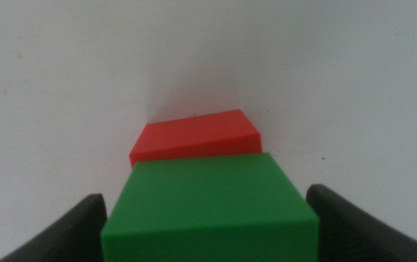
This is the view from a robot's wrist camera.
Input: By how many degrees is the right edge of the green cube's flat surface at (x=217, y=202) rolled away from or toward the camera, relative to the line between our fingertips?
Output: away by 3 degrees
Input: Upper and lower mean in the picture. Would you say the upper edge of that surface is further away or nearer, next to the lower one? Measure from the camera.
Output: further away
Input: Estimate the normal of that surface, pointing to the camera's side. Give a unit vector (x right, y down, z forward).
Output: x=0.02, y=-0.96, z=-0.28
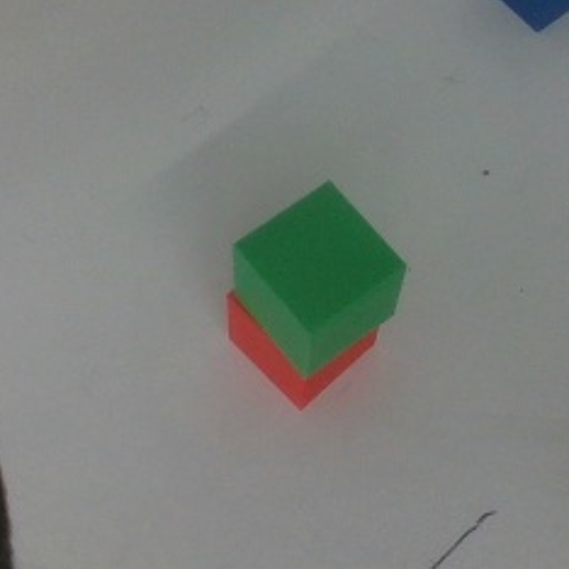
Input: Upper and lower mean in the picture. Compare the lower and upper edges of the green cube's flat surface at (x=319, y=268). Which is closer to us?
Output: lower
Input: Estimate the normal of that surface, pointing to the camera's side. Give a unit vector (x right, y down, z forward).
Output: x=-0.02, y=-0.37, z=-0.93
